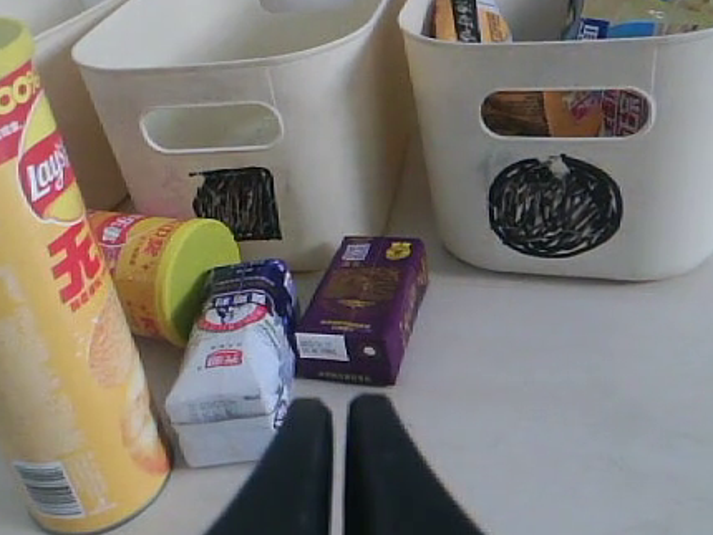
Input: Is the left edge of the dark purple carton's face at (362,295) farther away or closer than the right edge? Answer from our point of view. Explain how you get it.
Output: Normal (right, down, forward): [-0.18, -0.80, -0.57]
Result: Farther away.
